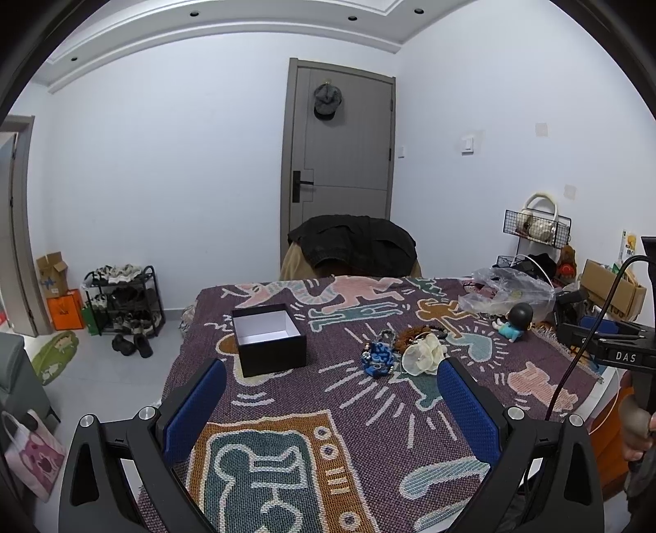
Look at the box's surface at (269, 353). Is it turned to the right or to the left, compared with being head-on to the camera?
To the right
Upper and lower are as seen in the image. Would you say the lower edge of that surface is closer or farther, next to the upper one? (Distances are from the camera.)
Farther
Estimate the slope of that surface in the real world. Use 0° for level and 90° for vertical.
88 deg
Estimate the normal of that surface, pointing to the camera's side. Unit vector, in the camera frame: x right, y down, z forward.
(0.42, 0.27, -0.87)
